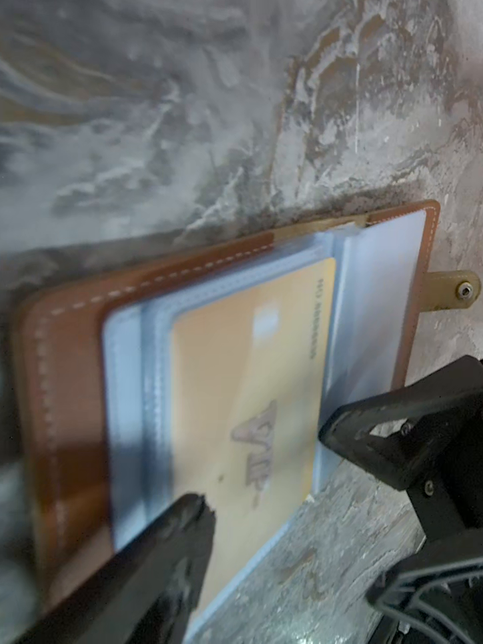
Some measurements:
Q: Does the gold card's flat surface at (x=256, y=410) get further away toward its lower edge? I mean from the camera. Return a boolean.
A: true
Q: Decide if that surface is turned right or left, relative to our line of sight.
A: right
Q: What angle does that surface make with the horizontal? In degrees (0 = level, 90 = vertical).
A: 1 degree
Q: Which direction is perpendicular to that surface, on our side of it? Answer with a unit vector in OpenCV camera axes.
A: (0.70, 0.35, -0.62)
